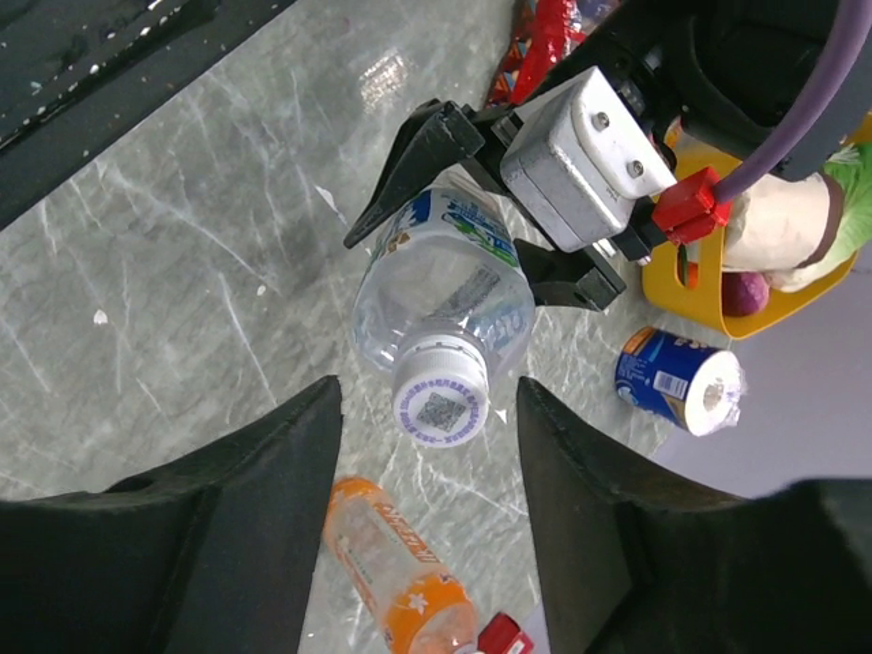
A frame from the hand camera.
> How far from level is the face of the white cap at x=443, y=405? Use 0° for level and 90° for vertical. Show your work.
Normal (right, down, forward): x=0.04, y=0.51, z=-0.86
Up: x=0.52, y=0.27, z=-0.81
Result: 31°
